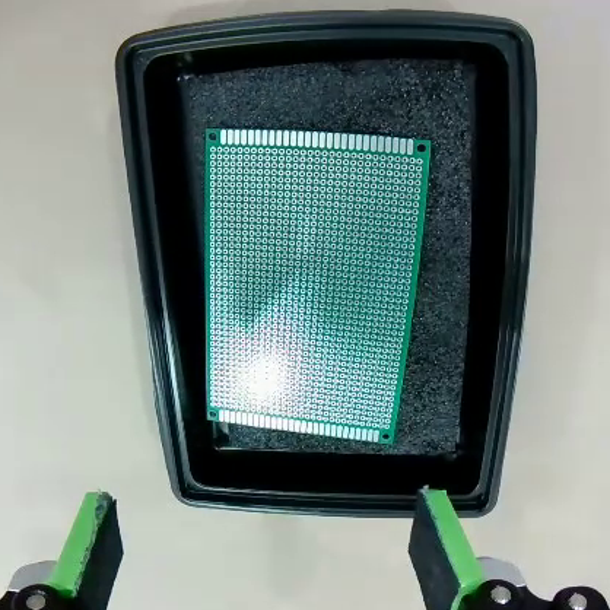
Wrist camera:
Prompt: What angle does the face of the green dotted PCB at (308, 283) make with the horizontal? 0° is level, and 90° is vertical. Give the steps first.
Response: Normal (right, down, forward): [-0.10, 0.29, -0.95]
Up: [-0.08, 0.29, -0.95]
Result: 1 degree.

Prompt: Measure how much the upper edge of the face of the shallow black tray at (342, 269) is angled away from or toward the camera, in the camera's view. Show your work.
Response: Normal (right, down, forward): [-0.09, 0.28, -0.96]
Result: 12 degrees toward the camera.

